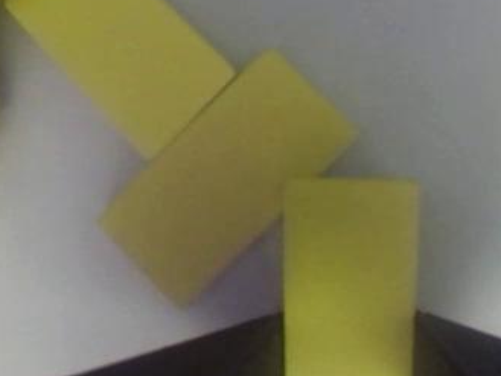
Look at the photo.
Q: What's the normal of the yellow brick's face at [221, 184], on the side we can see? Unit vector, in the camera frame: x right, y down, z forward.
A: x=-0.09, y=-0.03, z=-1.00
